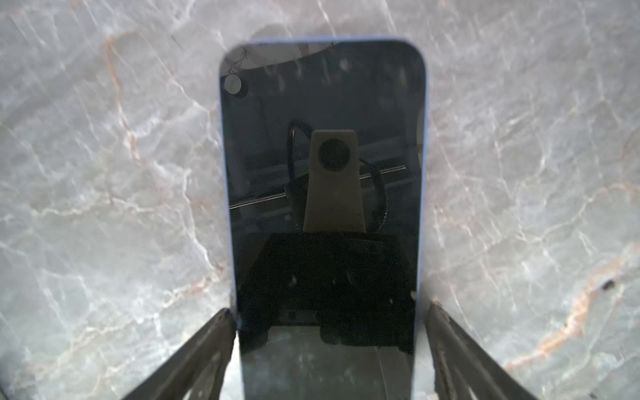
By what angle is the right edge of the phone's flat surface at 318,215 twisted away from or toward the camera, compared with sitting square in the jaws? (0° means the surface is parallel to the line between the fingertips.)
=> 1° toward.
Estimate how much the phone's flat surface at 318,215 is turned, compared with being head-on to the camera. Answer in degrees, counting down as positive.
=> 11
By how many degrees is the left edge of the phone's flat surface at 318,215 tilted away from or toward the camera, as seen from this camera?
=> 2° away.
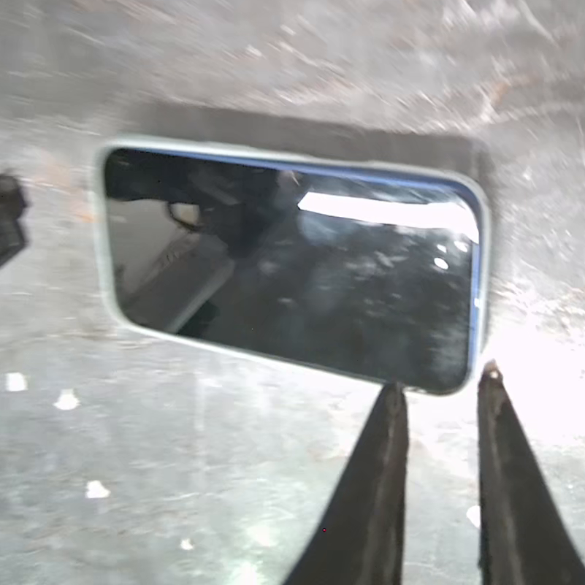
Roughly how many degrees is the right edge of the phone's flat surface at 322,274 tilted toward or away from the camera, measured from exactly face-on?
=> 28° toward.
